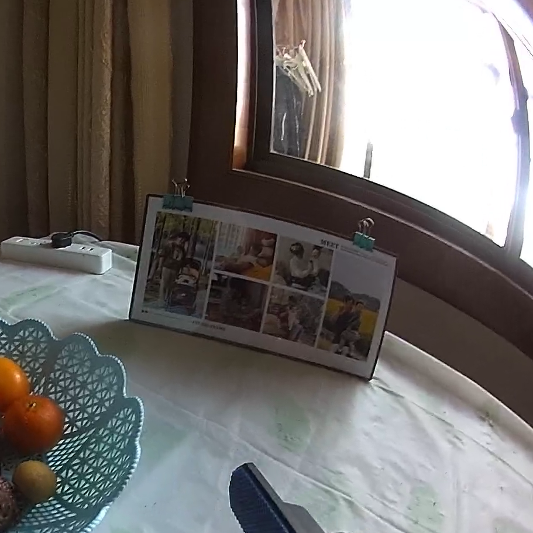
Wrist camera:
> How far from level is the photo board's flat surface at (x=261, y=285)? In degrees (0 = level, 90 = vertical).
72°
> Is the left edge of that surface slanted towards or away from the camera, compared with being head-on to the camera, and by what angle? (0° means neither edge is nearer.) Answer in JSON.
{"direction": "towards", "degrees": 6}
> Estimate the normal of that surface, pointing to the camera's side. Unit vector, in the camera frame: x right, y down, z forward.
x=0.12, y=-0.02, z=-0.99
